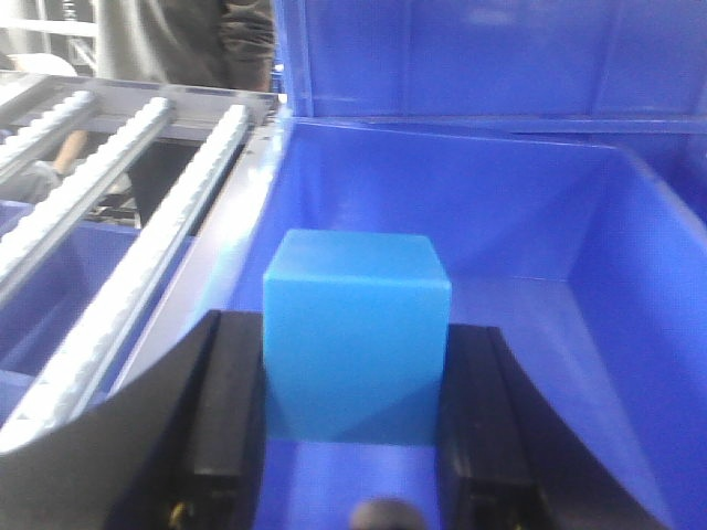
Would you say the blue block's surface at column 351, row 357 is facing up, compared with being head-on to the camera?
no
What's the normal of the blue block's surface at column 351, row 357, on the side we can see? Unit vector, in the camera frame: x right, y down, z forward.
(-0.01, 0.43, -0.90)
